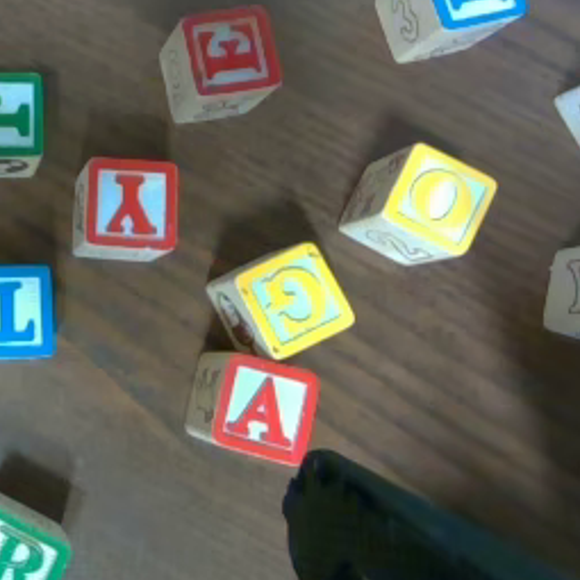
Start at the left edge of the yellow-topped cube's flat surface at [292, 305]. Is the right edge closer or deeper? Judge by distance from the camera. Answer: Deeper
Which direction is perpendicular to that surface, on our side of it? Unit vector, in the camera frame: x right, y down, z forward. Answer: [0.40, -0.08, -0.91]
